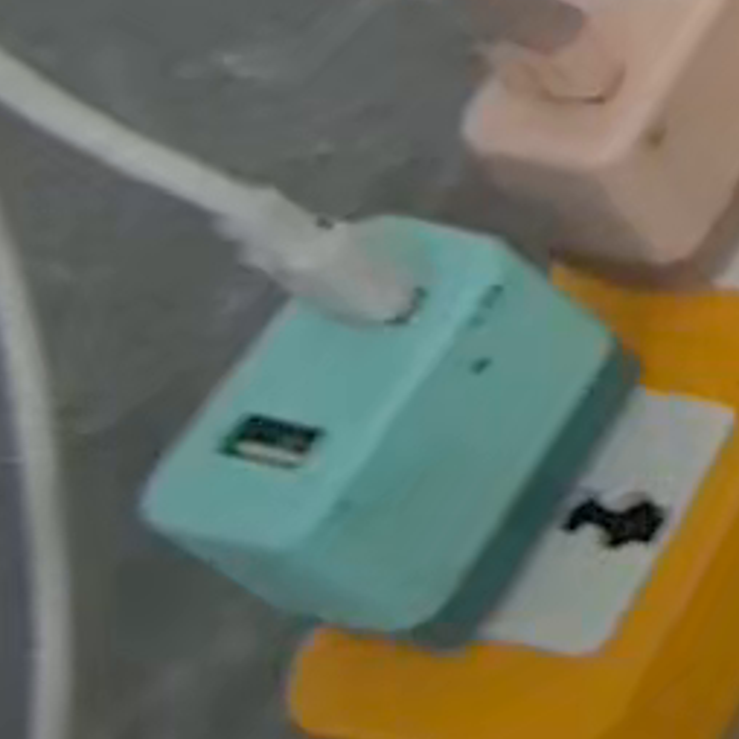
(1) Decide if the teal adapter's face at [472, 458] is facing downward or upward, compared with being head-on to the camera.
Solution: down
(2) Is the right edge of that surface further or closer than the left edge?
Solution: further
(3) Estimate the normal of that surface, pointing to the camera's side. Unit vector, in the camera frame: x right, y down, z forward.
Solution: [0.71, 0.30, -0.63]
